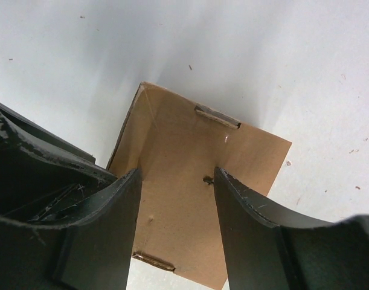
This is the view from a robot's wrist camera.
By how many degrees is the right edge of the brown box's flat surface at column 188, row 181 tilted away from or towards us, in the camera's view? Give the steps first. Normal (right, down, forward): x=-0.01, y=0.09, z=-1.00
Result: 0°
